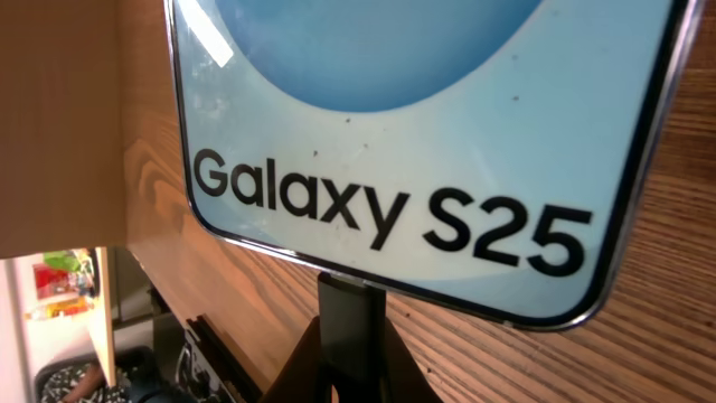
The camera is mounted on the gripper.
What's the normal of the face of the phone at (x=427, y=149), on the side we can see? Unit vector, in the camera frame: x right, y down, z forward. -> [-0.46, 0.25, -0.85]
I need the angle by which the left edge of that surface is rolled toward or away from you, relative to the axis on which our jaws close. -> 27 degrees away
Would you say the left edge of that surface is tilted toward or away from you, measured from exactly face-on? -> away
